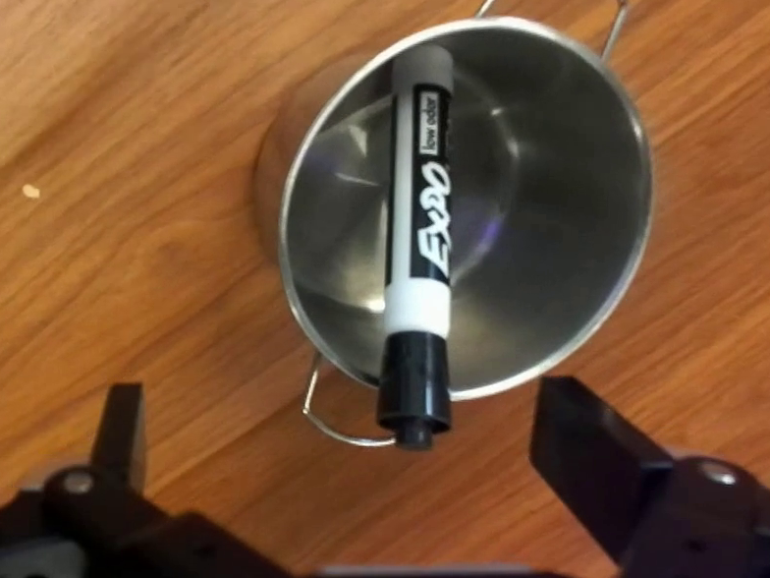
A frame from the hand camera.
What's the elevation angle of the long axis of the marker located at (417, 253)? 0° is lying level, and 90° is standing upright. 30°
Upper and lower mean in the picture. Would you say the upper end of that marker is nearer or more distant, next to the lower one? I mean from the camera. more distant
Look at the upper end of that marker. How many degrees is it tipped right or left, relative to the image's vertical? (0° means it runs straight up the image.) 2° right
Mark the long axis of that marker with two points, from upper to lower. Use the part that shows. (422, 47) and (412, 449)
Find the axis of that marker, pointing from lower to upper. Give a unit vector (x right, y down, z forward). x=0.03, y=-0.96, z=0.28
